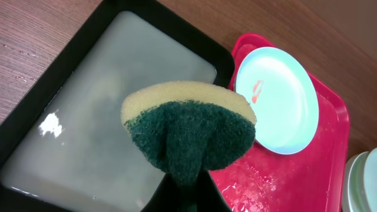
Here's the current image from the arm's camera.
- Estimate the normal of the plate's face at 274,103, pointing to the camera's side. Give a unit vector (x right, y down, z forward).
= (0.34, -0.18, -0.92)
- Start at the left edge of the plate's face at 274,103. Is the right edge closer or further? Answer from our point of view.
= further
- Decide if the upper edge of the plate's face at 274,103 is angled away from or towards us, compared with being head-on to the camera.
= away
